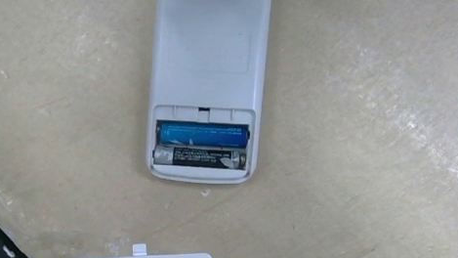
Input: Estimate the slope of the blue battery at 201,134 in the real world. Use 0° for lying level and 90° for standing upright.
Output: 3°
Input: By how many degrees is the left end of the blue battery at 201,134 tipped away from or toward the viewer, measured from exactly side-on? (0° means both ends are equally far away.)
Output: Away from the viewer by 3°
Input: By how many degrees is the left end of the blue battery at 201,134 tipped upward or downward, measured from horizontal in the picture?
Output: Upward by 3°
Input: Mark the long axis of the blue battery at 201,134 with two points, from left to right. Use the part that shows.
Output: 156,132 and 248,137
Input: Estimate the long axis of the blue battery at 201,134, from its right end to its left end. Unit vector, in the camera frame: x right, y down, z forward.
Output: [-1.00, -0.07, 0.00]
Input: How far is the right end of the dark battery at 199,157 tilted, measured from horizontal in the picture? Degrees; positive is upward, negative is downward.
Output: -3
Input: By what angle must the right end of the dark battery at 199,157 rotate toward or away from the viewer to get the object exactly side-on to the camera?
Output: Turn it away from the viewer by 5°
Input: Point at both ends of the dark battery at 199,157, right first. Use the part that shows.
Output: 245,160 and 153,154
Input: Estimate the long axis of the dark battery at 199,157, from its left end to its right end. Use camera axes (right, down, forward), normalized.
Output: [1.00, 0.07, -0.03]
